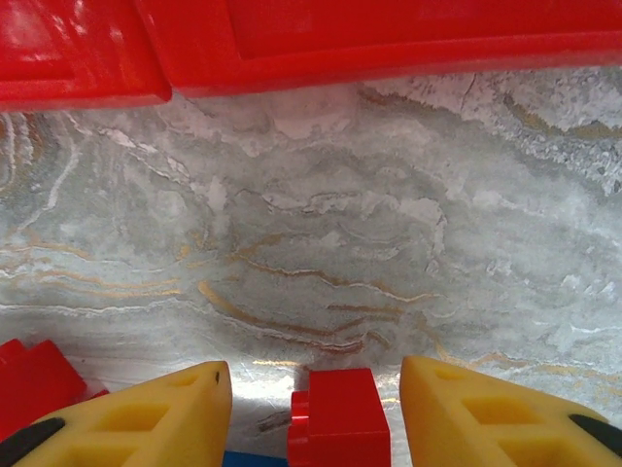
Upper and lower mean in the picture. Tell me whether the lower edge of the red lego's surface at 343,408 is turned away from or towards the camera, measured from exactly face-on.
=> towards the camera
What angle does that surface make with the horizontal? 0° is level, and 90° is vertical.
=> 89 degrees
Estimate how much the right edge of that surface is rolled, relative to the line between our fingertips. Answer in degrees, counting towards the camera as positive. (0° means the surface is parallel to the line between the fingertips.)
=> 3
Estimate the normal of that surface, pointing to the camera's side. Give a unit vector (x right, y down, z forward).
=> [-0.07, -0.99, -0.13]
